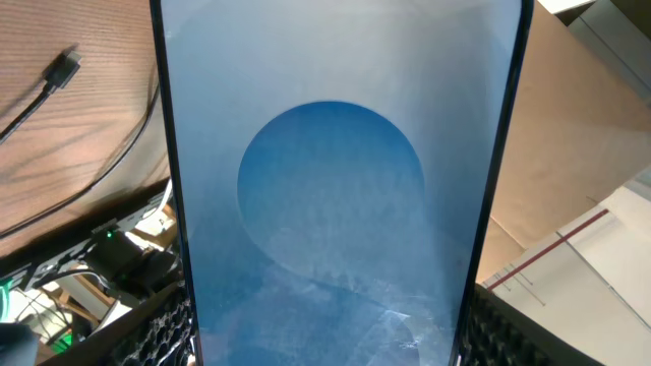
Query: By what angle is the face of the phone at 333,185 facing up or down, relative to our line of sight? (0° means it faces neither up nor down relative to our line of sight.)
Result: down by 19°
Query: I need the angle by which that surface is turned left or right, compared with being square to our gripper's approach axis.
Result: left by 1°
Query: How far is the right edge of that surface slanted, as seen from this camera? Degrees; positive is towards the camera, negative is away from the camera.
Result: 0
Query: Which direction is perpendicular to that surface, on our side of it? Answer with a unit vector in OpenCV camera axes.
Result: [-0.03, 0.32, -0.95]
